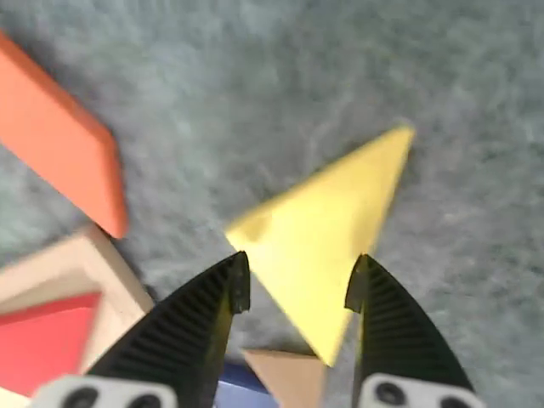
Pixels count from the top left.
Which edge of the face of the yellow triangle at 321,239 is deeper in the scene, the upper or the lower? the lower edge
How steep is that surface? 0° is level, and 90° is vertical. 1°
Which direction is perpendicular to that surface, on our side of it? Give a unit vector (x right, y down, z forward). [-0.06, 0.41, -0.91]
